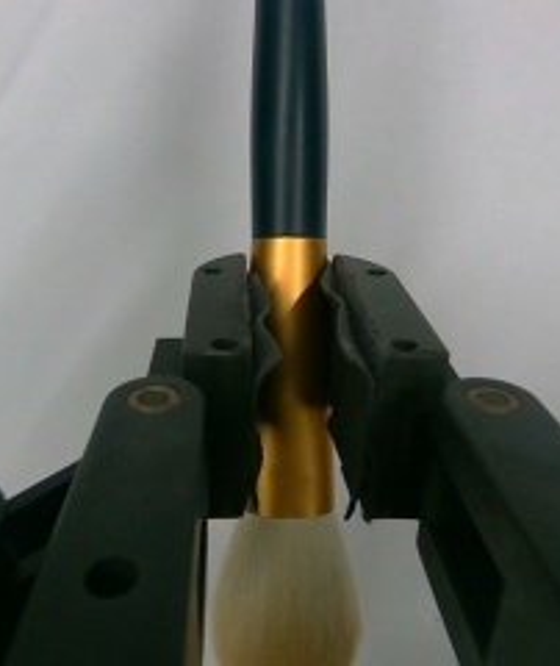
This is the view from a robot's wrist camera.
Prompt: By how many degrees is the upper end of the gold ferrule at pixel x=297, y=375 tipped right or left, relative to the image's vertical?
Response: Right by 1°

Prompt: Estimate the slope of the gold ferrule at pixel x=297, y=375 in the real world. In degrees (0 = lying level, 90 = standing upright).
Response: 1°

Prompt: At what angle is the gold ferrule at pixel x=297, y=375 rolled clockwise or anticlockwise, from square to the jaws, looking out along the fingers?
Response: Clockwise by 1°

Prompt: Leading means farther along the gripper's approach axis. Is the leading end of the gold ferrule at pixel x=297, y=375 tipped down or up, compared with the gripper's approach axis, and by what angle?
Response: Up by 74°

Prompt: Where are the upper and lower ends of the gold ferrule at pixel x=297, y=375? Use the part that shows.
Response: x=298, y=237 and x=295, y=517

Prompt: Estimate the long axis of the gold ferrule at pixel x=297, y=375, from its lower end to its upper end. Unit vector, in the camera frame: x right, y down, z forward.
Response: [0.01, -1.00, -0.03]

